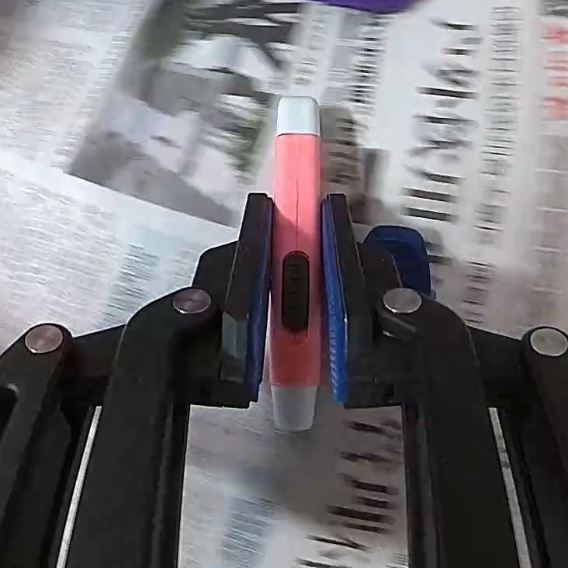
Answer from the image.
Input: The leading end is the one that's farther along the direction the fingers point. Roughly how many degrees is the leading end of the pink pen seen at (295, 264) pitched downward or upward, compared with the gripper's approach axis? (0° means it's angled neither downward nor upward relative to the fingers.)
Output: up by 50 degrees
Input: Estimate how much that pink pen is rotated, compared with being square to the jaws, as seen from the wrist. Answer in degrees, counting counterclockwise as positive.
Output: -1
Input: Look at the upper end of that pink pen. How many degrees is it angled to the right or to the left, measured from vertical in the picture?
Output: right by 1 degree
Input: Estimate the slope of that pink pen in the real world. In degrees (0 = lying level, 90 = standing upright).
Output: 7 degrees
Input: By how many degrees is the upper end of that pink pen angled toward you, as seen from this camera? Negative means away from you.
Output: -4
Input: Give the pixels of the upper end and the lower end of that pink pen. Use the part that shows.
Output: (297, 96) and (293, 430)
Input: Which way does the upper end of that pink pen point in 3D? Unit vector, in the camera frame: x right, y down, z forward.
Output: x=0.02, y=-1.00, z=0.02
